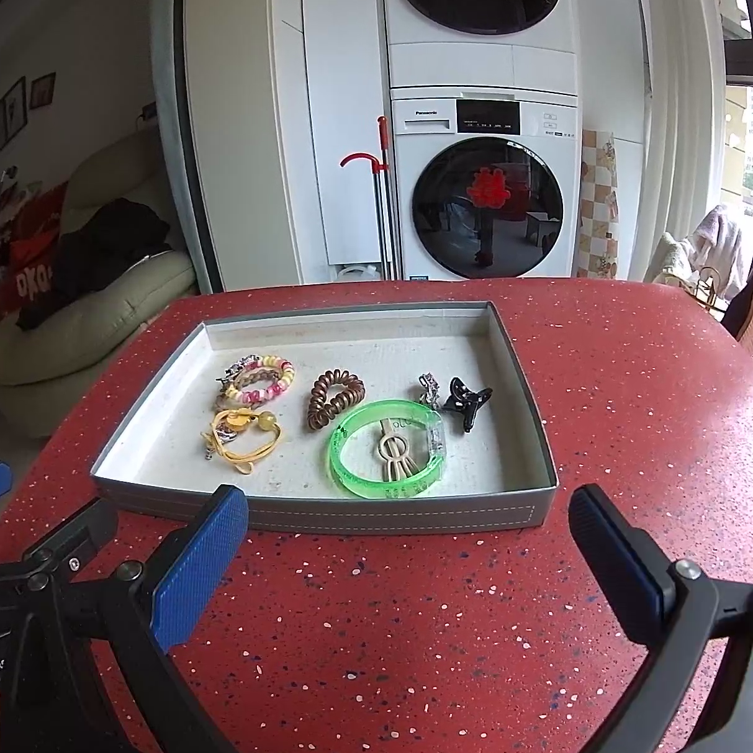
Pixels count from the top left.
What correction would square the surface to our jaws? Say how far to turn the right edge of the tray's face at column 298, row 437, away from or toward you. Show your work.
Normal (right, down, forward): [-0.11, -0.81, -0.58]
Line between the fingertips: [1.00, 0.00, -0.08]
Result: Turn it 4° away from me.

